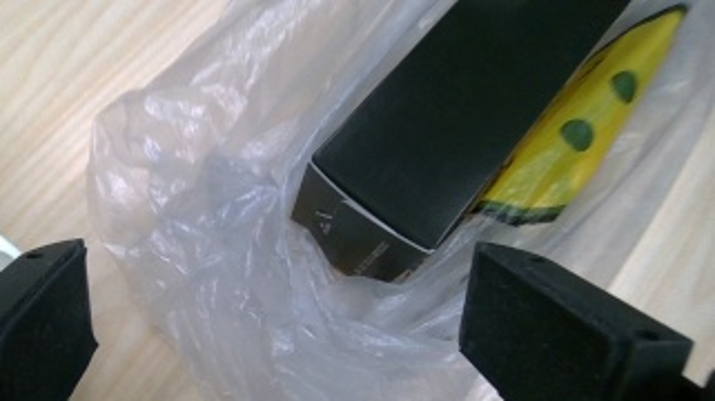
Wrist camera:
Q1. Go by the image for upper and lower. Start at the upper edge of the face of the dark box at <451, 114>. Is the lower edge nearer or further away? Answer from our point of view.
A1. Nearer

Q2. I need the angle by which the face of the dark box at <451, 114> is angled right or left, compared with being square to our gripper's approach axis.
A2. 0°

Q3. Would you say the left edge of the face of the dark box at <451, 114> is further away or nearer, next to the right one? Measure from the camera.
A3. Nearer

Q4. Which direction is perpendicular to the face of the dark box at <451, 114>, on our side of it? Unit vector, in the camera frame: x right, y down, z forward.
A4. [0.22, -0.41, -0.89]

